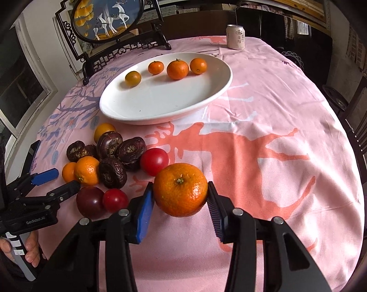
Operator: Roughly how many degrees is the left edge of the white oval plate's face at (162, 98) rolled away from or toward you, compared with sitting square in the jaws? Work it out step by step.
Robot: Normal (right, down, forward): x=-0.15, y=-0.57, z=-0.81
Line between the fingertips: x=1.00, y=0.00, z=0.02
Result: away by 10°
